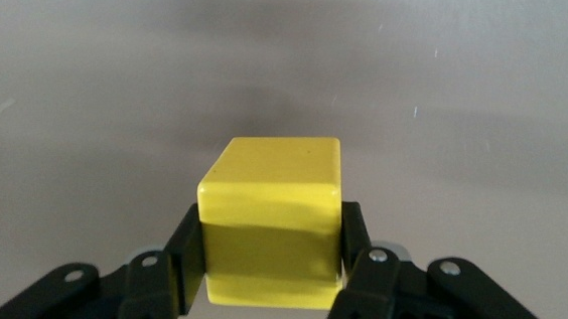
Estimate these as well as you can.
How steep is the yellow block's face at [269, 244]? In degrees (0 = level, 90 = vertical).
5°.
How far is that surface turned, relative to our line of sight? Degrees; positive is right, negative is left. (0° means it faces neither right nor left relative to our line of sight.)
-11
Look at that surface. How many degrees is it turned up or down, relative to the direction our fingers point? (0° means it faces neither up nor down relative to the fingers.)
Down by 3°.
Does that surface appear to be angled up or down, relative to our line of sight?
Down.
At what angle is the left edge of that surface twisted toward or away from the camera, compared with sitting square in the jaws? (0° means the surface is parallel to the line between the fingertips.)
Away by 6°.
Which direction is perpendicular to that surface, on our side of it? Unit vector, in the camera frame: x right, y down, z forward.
[-0.13, 0.36, -0.92]
